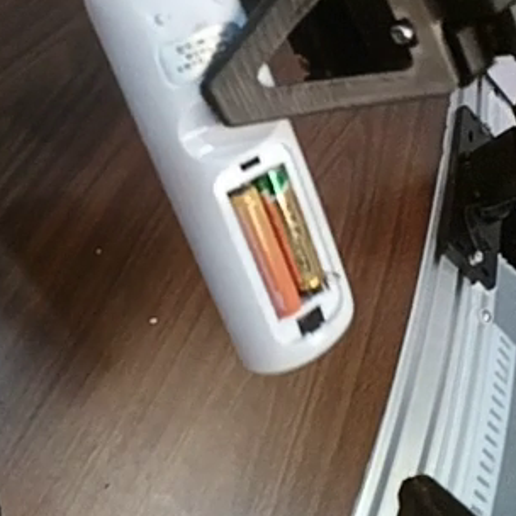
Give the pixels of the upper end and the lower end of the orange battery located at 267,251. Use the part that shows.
241,188 and 292,313
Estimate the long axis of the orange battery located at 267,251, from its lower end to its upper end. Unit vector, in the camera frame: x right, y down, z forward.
(-0.37, -0.87, -0.34)
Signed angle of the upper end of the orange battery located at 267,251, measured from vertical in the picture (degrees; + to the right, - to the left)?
-22
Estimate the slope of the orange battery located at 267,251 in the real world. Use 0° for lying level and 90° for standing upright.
20°
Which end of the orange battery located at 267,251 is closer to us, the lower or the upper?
Upper
